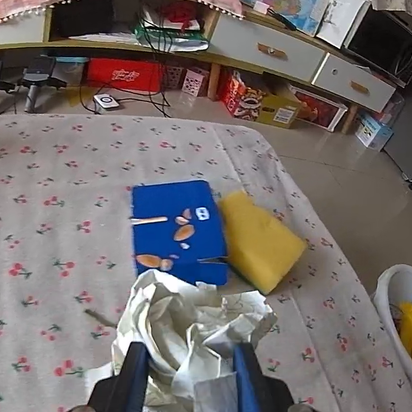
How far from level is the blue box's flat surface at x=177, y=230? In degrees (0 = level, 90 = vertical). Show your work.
Normal (right, down, forward): (0.04, -0.70, -0.71)
Up: (0.33, -0.69, -0.64)
Result: 17 deg
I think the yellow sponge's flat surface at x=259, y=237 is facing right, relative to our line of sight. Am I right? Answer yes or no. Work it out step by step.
Normal (right, down, forward): (0.29, -0.68, -0.68)
Result: yes
